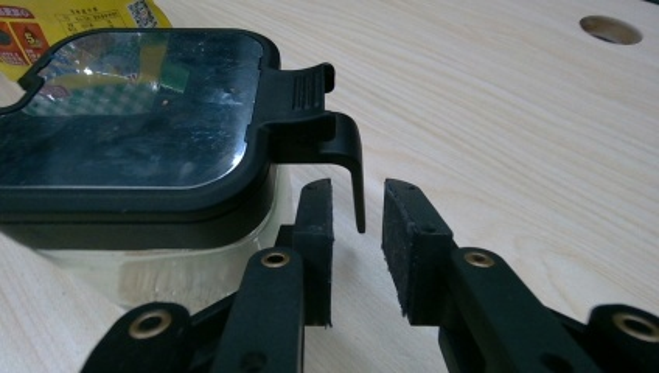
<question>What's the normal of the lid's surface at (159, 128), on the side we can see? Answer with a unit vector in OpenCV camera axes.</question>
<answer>x=0.03, y=-0.59, z=-0.81</answer>
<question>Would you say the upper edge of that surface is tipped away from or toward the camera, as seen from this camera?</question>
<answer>Away from the camera</answer>
